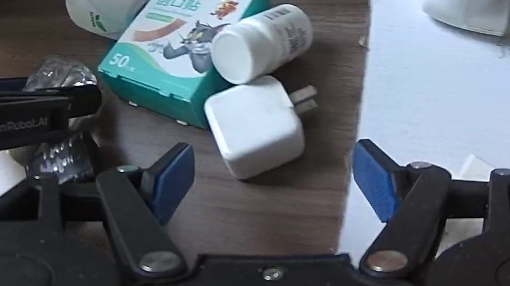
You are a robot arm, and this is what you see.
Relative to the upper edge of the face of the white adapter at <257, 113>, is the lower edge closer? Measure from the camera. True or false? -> True.
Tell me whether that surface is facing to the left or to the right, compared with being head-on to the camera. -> Left.
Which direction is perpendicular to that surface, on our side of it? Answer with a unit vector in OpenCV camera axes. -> [-0.15, -0.42, -0.90]
